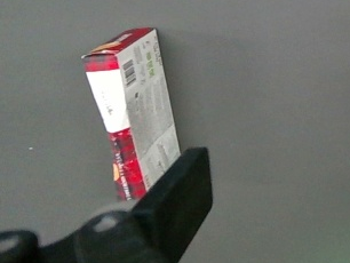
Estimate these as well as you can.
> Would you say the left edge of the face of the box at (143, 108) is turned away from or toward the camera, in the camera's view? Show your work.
Normal (right, down, forward): x=0.91, y=0.00, z=-0.42
Result: toward the camera
